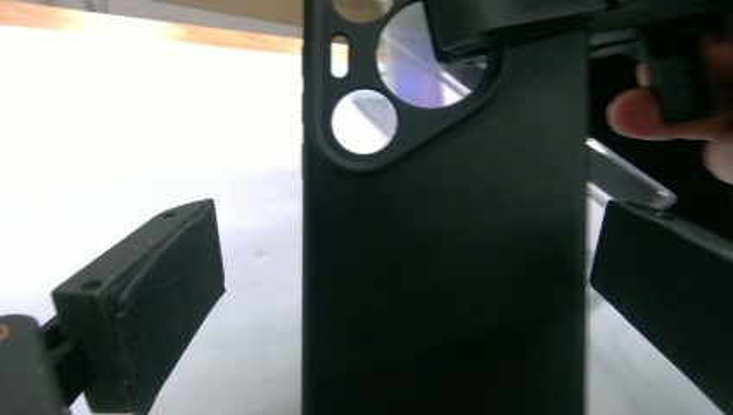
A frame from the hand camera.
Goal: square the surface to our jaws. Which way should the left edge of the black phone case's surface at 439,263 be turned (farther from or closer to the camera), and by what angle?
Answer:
0 degrees.
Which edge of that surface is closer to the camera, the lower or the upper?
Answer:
Upper.
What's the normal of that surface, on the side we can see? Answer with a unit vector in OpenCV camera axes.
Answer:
x=0.00, y=0.09, z=-1.00
